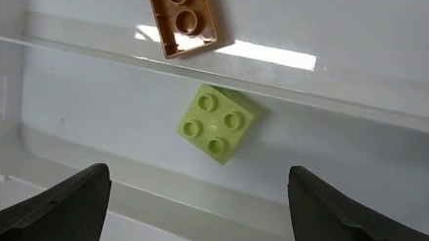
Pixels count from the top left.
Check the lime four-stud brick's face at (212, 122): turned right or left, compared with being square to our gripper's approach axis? Left
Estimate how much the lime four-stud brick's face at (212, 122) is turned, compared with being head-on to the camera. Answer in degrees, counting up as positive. -7
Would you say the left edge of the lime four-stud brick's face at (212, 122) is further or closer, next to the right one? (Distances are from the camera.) Further
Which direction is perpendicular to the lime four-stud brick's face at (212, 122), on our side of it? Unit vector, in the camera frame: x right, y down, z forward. x=-0.33, y=0.12, z=-0.94
